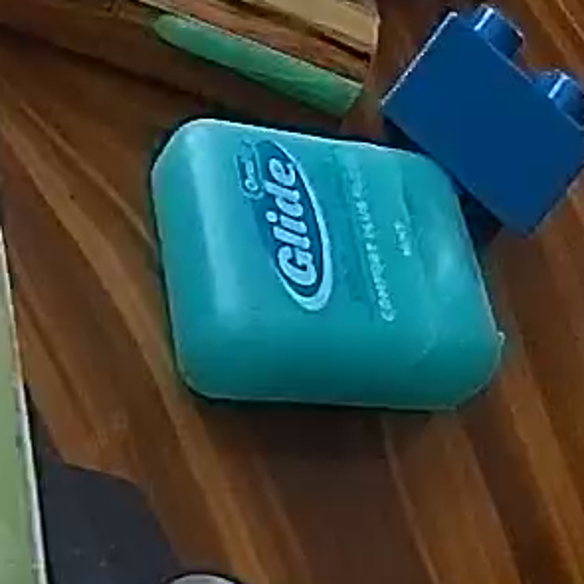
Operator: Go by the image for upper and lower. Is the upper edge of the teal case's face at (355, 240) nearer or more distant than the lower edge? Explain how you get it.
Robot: Normal (right, down, forward): [0.50, -0.50, -0.71]
Result: More distant
